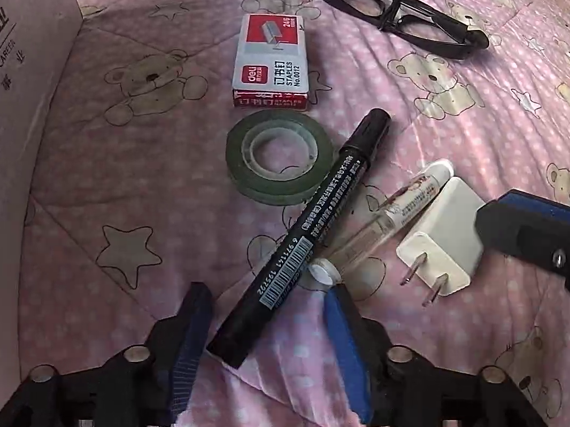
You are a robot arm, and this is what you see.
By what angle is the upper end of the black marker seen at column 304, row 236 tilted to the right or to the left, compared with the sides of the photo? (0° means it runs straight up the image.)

34 degrees right.

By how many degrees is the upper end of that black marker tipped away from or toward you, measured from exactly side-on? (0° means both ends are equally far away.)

25 degrees away.

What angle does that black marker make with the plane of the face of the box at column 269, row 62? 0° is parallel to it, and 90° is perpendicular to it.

1 degree.

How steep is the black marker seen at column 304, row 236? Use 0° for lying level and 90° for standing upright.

0 degrees.

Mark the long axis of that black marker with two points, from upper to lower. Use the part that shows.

column 383, row 110 and column 219, row 358

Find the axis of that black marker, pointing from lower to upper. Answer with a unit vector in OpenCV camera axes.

(0.54, -0.76, 0.37)

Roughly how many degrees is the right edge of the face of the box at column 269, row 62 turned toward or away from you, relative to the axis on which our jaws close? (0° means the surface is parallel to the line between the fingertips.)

1 degree away.

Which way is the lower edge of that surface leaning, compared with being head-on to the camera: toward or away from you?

Toward.

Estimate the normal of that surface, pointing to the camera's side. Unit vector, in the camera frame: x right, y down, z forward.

(0.08, -0.37, -0.93)

